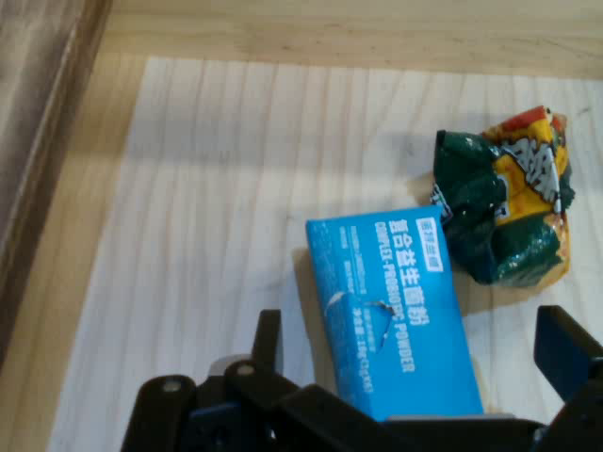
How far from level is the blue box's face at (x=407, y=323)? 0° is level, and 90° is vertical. 3°
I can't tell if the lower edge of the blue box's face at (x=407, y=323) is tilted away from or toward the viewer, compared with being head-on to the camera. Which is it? Toward the viewer
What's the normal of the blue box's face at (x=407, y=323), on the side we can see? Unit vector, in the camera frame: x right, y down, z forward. (-0.03, -0.39, -0.92)
